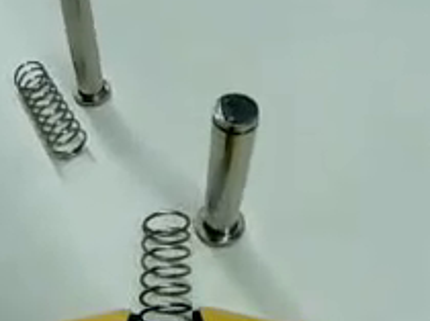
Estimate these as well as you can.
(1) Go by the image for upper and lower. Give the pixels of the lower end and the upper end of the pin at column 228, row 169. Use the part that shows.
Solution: column 216, row 245 and column 238, row 93
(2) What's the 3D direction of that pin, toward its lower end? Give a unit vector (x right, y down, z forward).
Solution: (-0.06, 0.62, 0.78)
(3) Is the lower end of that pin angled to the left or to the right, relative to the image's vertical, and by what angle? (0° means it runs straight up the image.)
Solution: Left by 8°
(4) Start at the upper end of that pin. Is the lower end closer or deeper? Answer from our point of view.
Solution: Deeper
